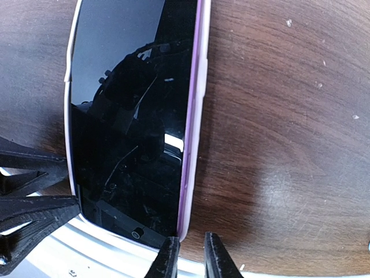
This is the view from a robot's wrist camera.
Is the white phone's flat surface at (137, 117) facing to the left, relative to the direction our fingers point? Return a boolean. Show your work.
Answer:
Normal (right, down, forward): (-0.21, 0.19, -0.96)
Fingers: (0.02, -0.41, 0.91)
Result: true
